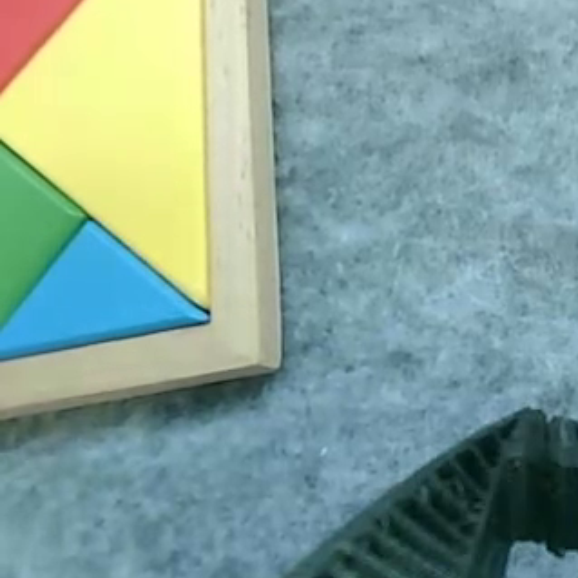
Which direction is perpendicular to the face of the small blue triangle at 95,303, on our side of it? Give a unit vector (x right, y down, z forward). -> x=-0.47, y=-0.20, z=-0.86
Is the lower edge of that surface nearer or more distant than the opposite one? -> nearer
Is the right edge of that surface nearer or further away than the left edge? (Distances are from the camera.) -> nearer
